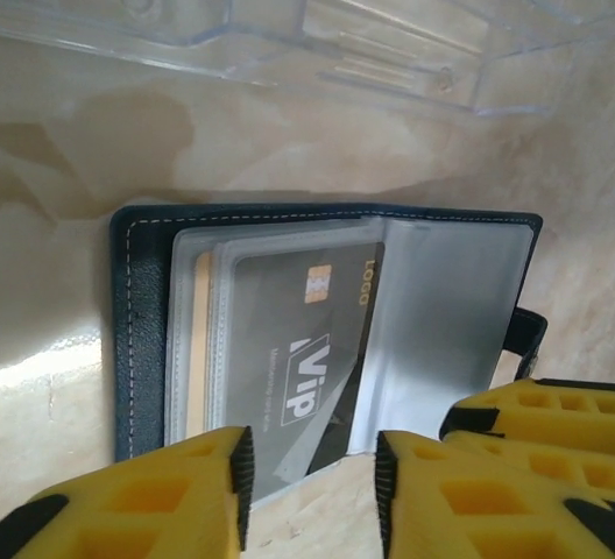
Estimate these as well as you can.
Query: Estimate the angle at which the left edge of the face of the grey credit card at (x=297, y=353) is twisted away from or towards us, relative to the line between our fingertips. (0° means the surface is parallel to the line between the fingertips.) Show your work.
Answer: Normal (right, down, forward): [0.58, 0.34, -0.75]
Line between the fingertips: [1.00, 0.01, -0.01]
Result: 36 degrees towards
